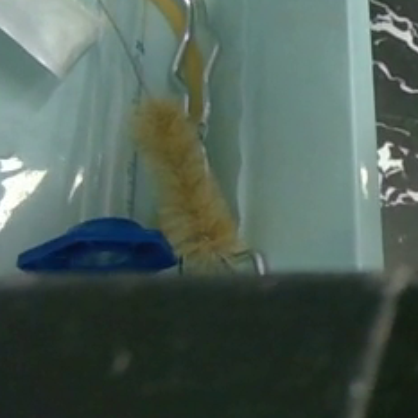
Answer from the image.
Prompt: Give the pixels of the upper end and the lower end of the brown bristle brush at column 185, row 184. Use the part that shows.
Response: column 153, row 96 and column 217, row 271

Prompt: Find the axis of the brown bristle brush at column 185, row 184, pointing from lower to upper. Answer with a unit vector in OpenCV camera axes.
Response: x=-0.32, y=-0.86, z=0.41

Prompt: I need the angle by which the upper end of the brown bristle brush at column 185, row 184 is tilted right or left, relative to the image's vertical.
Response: 20° left.

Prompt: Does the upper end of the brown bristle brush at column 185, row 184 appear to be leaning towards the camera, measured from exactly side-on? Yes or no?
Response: No.

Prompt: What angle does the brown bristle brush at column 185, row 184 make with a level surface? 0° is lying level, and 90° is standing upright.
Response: 9°.

